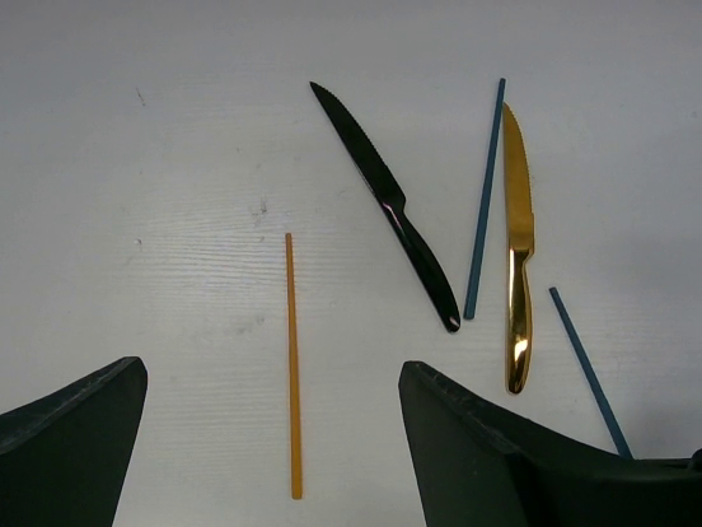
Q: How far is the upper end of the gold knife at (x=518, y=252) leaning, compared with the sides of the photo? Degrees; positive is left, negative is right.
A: 1
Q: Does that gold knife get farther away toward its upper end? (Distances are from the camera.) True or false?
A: True.
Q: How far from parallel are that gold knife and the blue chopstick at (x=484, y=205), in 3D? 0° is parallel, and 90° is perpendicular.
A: 9°.
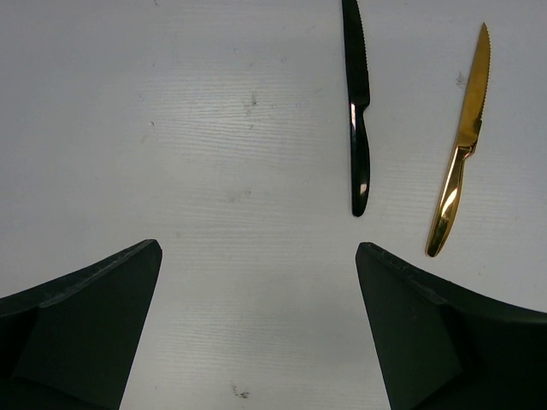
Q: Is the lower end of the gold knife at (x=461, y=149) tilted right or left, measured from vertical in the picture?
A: Left.
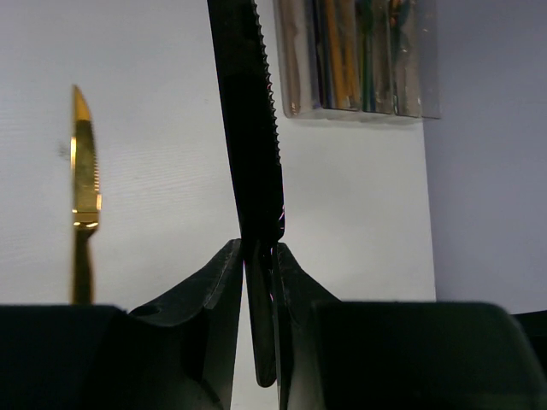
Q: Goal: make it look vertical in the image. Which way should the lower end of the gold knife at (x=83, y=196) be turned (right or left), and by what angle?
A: 0°.
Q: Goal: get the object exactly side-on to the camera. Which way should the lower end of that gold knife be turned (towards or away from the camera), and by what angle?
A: Turn it 1° away from the camera.
